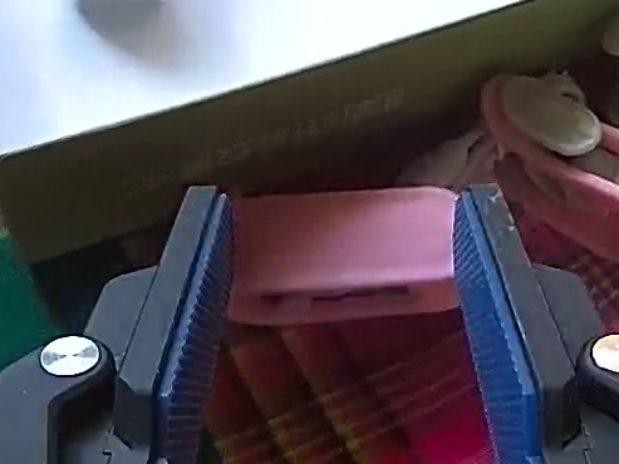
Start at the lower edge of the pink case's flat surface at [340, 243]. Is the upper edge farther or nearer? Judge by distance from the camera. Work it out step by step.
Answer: Normal (right, down, forward): x=0.04, y=-0.41, z=-0.91
Result: Farther
